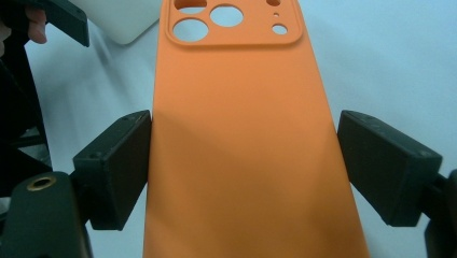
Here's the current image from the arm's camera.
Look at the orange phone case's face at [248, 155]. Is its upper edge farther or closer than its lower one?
Farther
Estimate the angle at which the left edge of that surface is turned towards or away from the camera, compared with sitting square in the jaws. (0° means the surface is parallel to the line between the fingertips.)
Towards the camera by 2 degrees
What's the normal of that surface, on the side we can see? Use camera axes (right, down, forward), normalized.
[0.04, -0.36, -0.93]
